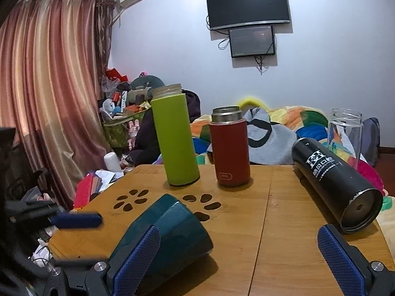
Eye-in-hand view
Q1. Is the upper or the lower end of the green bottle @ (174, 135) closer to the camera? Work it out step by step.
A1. Ends: upper (165, 85); lower (185, 184)
Axis, lower to upper (right, down, forward): x=-0.18, y=-0.95, z=-0.27
Result: the upper end

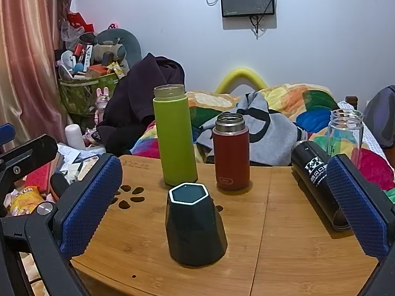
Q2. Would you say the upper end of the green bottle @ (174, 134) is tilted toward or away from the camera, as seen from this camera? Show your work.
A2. Ends: upper (170, 84); lower (180, 185)
Axis, lower to upper (right, down, forward): x=-0.06, y=-0.92, z=-0.39
Result: toward the camera

